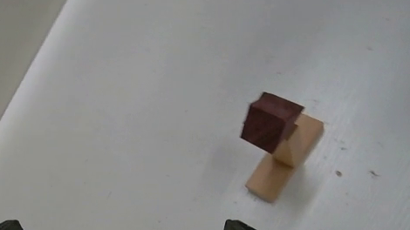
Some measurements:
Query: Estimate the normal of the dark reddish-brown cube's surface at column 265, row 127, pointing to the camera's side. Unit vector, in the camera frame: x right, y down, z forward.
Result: x=-0.57, y=0.28, z=-0.78
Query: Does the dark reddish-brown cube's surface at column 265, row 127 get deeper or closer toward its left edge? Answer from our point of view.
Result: deeper
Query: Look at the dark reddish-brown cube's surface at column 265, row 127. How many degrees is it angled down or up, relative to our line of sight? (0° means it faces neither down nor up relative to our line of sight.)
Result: 19 degrees down
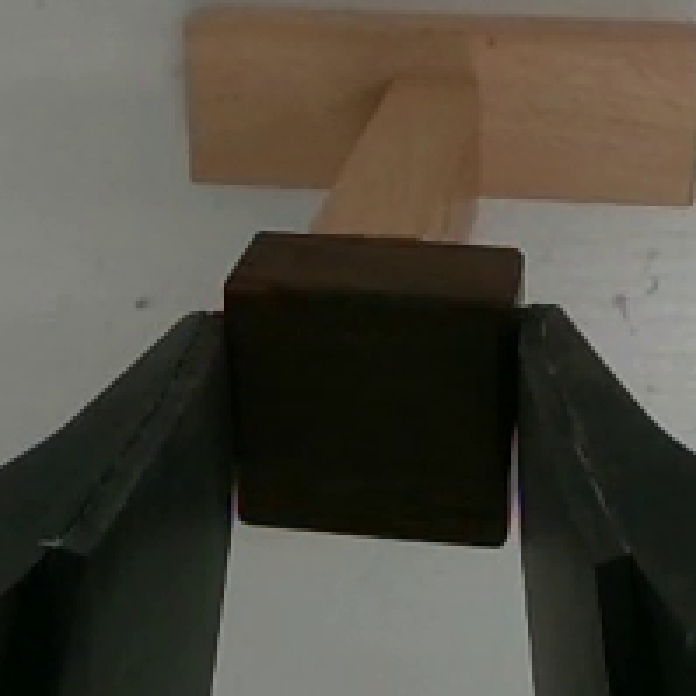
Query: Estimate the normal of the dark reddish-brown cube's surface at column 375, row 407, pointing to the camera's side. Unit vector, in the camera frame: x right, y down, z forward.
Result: x=-0.14, y=0.46, z=-0.88
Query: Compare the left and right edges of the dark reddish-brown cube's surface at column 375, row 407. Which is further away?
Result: left
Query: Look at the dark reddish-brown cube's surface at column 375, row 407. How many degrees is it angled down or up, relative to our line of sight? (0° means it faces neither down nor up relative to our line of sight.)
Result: 30 degrees down
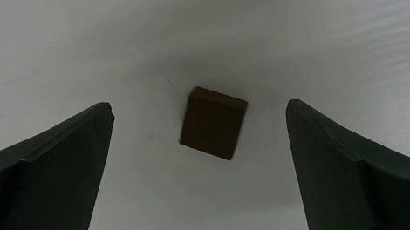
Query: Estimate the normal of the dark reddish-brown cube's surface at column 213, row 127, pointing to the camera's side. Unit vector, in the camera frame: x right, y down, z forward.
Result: x=-0.22, y=0.34, z=-0.91
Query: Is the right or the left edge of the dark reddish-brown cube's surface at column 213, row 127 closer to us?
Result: right
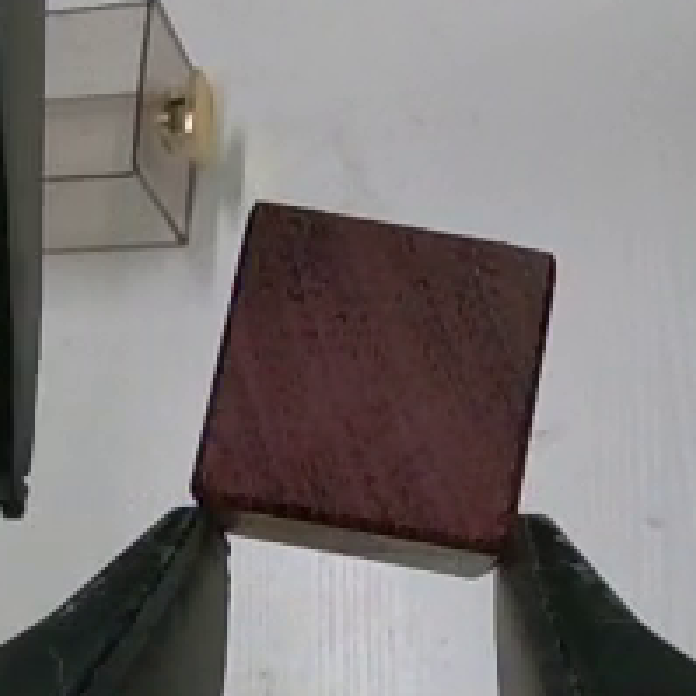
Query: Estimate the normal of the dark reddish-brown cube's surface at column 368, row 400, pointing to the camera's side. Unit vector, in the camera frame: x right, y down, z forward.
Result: x=-0.05, y=-0.23, z=-0.97
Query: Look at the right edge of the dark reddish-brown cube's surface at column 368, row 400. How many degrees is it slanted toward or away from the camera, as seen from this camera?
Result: 2 degrees toward
